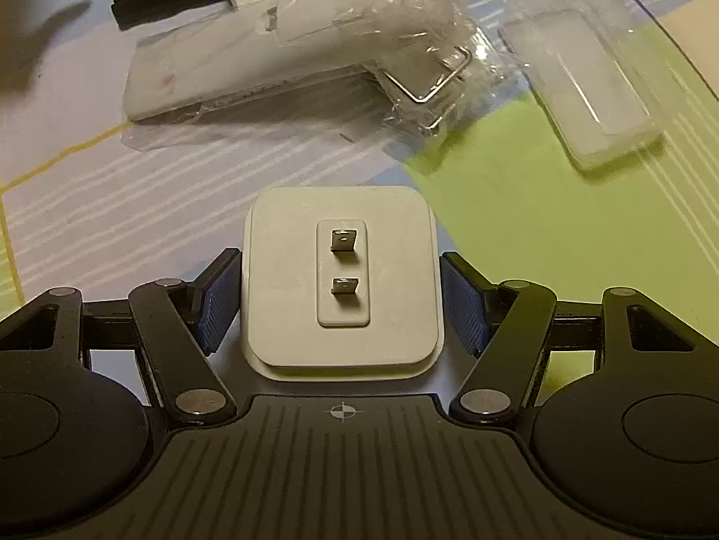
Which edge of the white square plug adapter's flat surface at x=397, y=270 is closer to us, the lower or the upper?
Lower.
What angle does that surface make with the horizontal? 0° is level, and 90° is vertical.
4 degrees.
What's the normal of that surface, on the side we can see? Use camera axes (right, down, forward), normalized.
x=0.05, y=-0.24, z=-0.97
